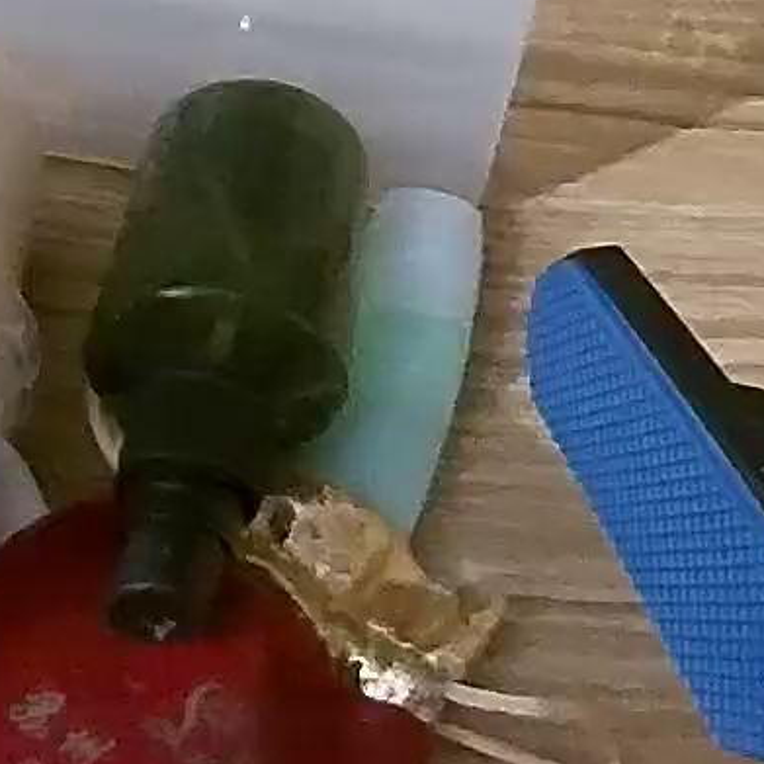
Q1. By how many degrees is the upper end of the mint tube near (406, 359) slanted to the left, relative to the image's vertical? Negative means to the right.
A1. -11

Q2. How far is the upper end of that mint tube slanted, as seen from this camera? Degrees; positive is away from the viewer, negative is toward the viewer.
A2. 28

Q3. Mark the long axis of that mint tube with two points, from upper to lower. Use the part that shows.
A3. (435, 189) and (371, 527)

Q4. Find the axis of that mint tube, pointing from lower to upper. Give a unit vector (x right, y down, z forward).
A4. (0.16, -0.88, 0.44)

